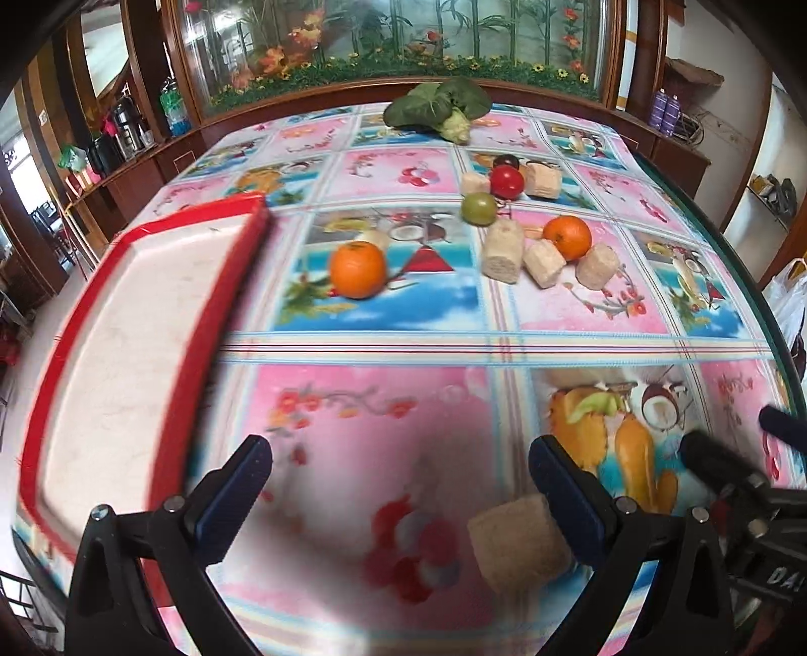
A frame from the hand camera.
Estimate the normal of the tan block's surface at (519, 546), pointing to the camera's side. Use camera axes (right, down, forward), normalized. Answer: (-0.04, -0.61, -0.79)
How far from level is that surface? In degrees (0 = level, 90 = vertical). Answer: 1°
